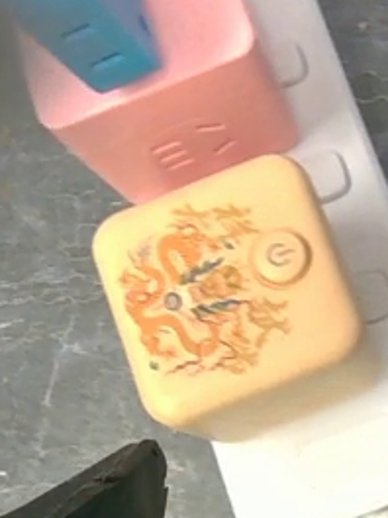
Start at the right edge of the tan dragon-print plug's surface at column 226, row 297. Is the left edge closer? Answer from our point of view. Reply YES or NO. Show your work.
Normal (right, down, forward): (-0.28, -0.28, -0.92)
Result: NO
